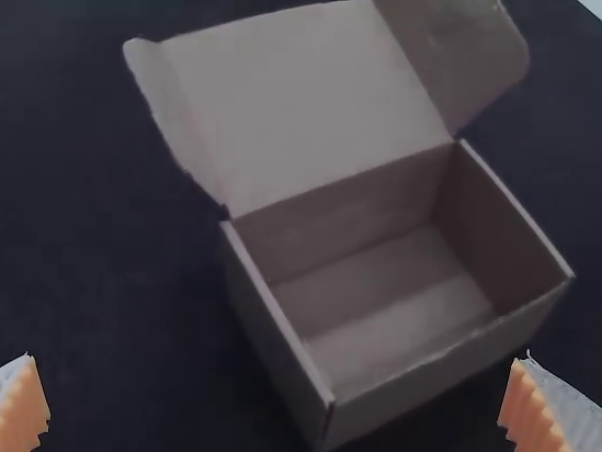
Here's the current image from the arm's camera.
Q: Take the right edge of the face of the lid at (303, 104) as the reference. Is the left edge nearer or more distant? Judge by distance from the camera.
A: Nearer
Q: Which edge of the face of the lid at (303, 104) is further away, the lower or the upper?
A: Upper
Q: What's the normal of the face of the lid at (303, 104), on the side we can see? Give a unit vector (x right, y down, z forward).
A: x=0.23, y=-0.27, z=-0.93
